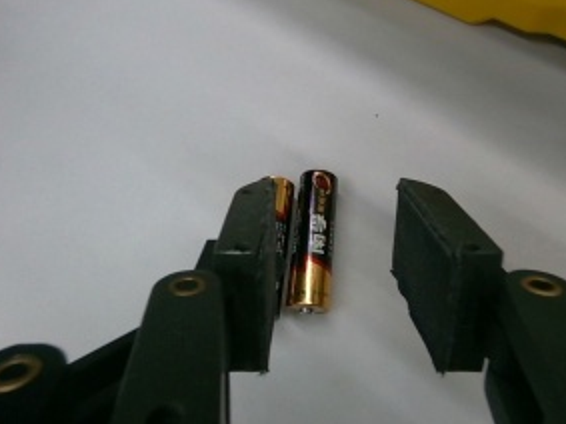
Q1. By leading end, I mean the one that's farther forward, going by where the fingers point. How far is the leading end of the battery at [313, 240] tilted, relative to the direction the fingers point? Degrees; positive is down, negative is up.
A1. -48

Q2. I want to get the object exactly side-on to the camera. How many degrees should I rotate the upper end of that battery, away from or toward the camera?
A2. Turn it 18° toward the camera.

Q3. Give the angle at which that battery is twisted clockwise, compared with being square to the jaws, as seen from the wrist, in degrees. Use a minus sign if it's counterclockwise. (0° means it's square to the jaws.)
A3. 6

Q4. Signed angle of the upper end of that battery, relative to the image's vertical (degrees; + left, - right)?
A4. -4

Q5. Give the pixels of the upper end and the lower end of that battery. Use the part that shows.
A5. [318, 170] and [308, 313]

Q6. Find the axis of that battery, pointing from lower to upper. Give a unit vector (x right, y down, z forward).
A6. x=0.10, y=-0.93, z=0.35

